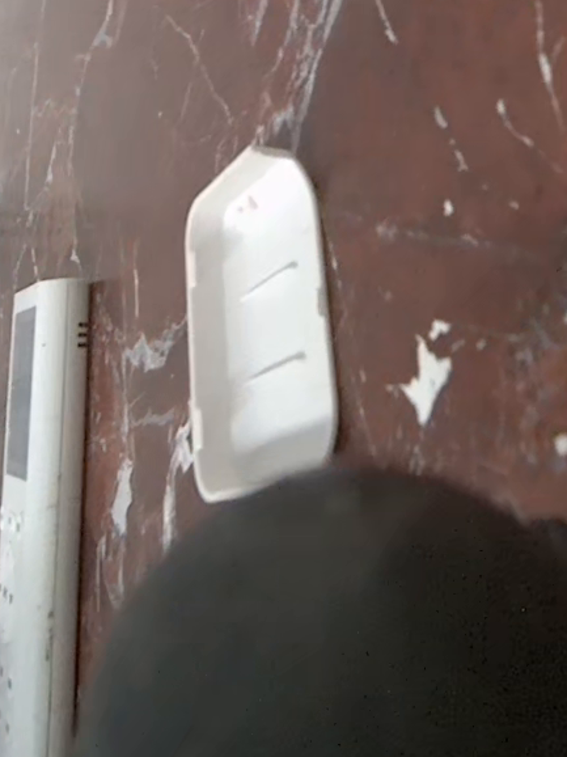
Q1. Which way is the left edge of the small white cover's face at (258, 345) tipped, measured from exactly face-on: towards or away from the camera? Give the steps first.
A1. Normal (right, down, forward): (-0.75, 0.09, -0.65)
Result: away

